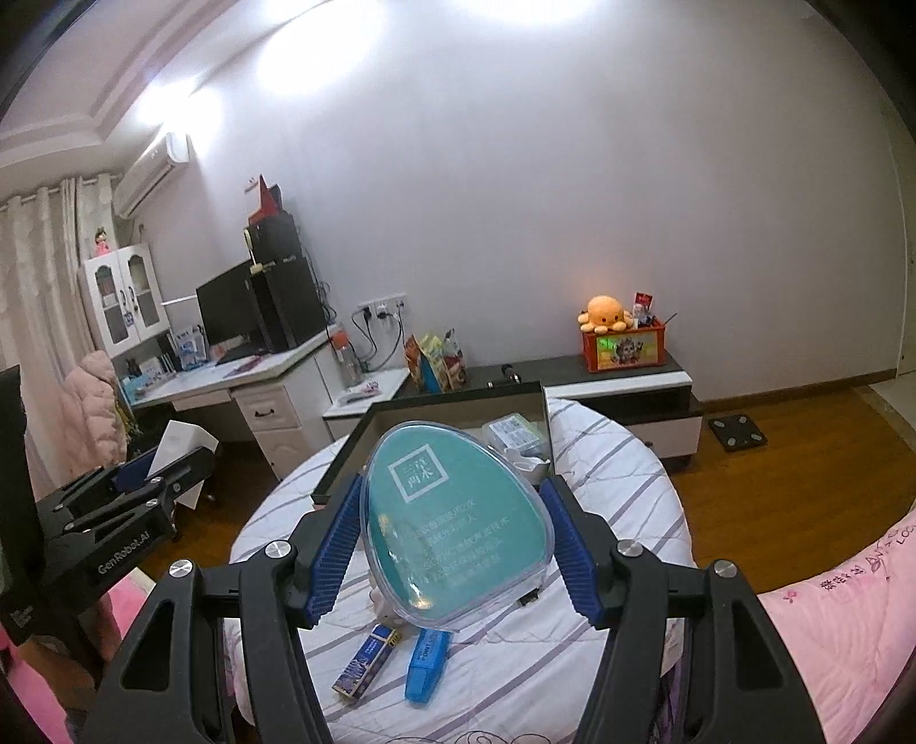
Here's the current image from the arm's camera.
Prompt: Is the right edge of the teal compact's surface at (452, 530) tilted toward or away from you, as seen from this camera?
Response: toward me

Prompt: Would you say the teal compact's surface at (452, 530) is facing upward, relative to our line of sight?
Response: yep

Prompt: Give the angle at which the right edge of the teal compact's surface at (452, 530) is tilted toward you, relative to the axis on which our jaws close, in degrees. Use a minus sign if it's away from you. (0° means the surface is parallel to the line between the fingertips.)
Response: 11

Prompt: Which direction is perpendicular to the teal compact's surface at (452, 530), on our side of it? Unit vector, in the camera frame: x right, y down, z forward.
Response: (-0.18, -0.63, -0.76)

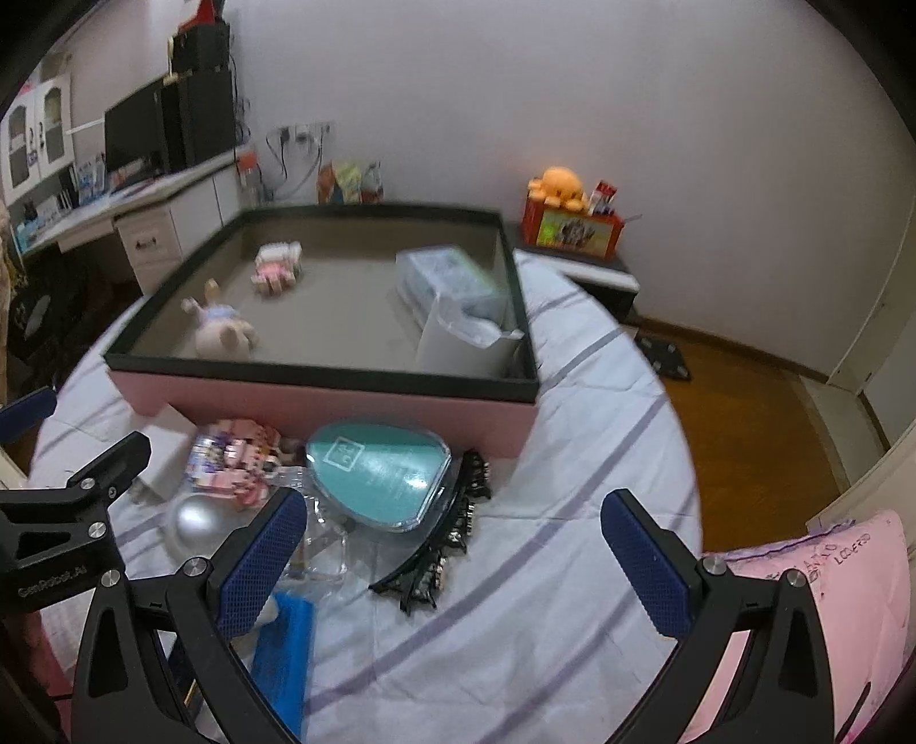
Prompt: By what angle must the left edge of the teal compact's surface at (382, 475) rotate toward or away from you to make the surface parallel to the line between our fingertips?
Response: 0°

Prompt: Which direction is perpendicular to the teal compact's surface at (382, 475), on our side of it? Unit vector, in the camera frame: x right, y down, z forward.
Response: (0.01, -0.70, -0.72)

